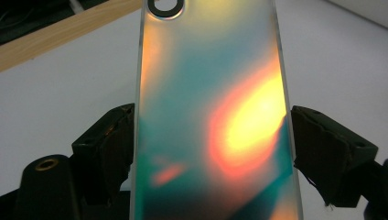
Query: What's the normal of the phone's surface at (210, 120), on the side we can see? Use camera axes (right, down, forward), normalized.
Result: x=-0.05, y=-0.20, z=-0.98
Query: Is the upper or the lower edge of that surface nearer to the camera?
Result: the lower edge
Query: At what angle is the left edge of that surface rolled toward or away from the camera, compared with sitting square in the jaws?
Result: away from the camera by 3°
